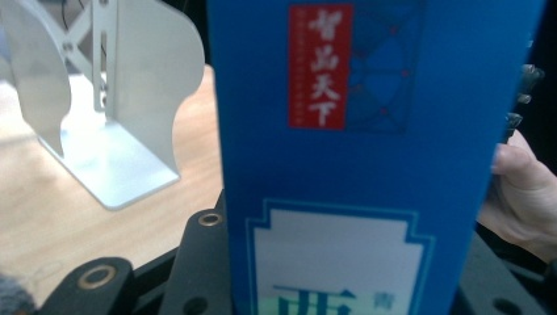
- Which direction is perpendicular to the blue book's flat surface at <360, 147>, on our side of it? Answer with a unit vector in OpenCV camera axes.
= [-0.13, 0.38, -0.91]
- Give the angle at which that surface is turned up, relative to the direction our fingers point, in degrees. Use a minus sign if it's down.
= -5
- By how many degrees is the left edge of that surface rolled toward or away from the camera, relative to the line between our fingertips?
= Away by 7 degrees.
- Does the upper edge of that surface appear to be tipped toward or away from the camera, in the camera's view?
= Toward.
